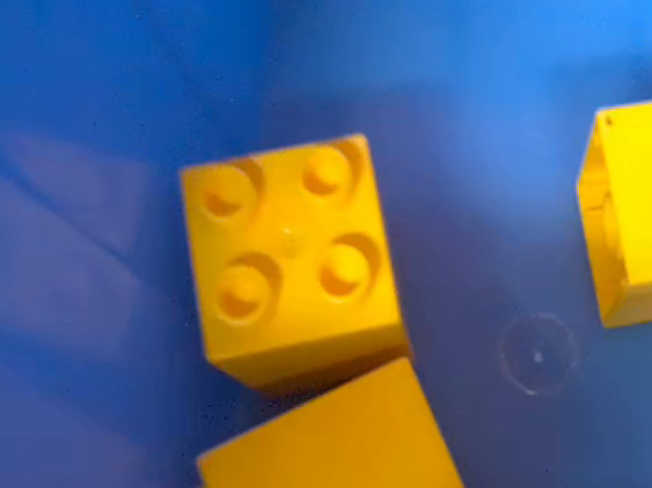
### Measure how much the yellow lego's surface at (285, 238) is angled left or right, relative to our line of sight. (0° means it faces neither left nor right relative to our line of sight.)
Left by 9°

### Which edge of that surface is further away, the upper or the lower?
Upper

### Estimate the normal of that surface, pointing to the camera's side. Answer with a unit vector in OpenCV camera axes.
x=-0.11, y=-0.20, z=-0.97

